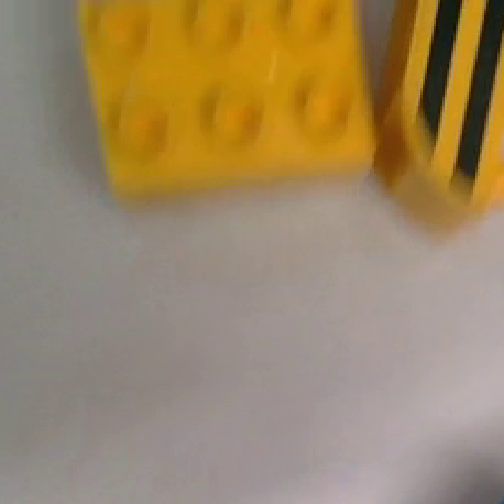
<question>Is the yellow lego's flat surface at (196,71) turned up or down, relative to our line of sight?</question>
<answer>up</answer>
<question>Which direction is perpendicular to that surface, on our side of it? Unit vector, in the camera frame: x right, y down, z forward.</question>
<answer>[0.05, -0.13, -0.99]</answer>
